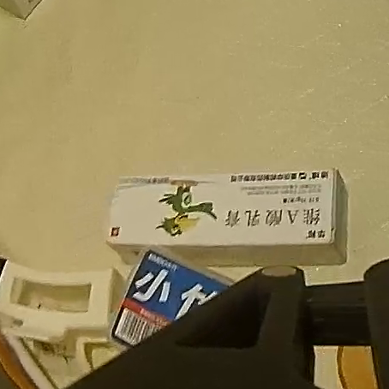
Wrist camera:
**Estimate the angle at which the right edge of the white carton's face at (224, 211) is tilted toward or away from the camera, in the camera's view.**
toward the camera by 25°

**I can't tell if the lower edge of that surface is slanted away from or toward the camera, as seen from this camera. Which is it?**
toward the camera

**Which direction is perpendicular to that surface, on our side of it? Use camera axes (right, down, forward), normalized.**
(-0.41, -0.46, -0.79)

